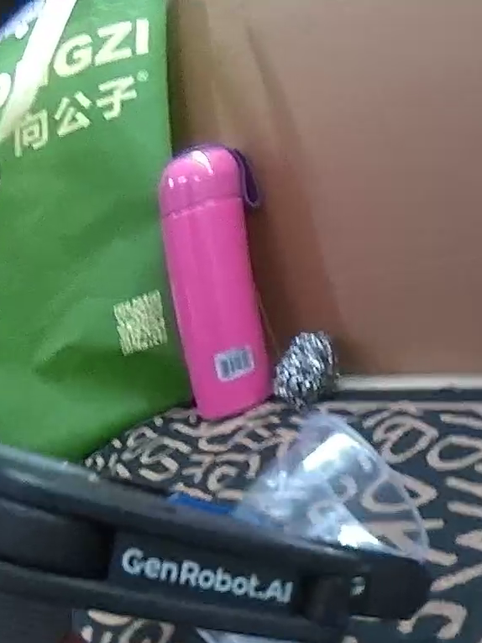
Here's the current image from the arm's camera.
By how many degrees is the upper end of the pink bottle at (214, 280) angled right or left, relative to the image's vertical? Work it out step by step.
Ends: upper (204, 145); lower (237, 415)
Result: 7 degrees left

